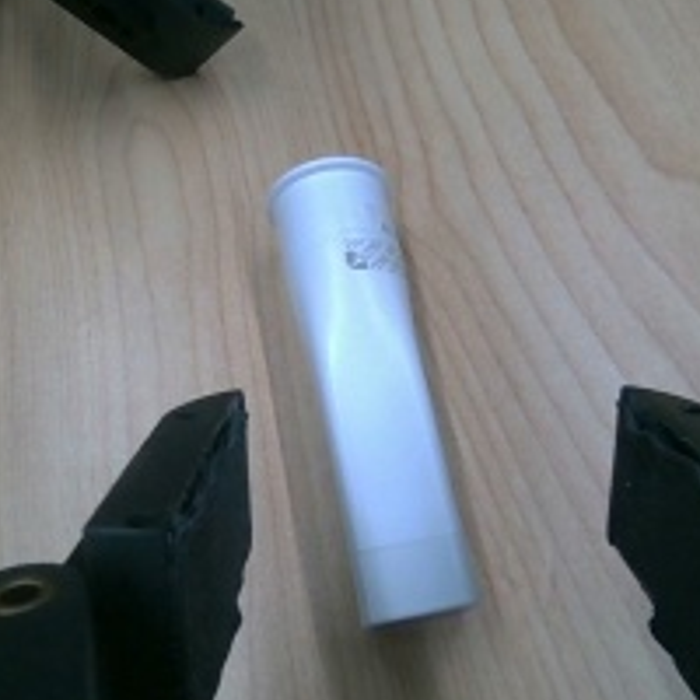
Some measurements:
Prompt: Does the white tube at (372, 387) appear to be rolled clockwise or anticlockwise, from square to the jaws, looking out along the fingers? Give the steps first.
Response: Ends: upper (317, 159); lower (427, 614)
Axis, lower to upper (right, down, forward): [-0.21, -0.90, 0.39]
Fingers: [0.02, -0.26, 0.97]
Result: anticlockwise

